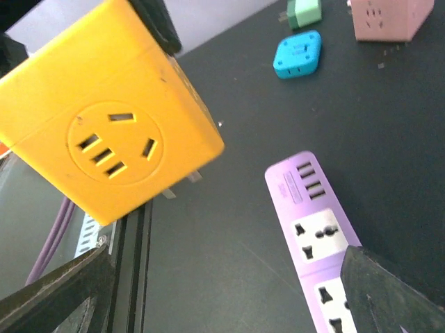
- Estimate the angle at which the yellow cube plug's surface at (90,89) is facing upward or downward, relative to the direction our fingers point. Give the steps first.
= Normal (right, down, forward): x=0.18, y=0.47, z=-0.86
Fingers: x=0.01, y=-0.43, z=0.90
Result: Down by 3°
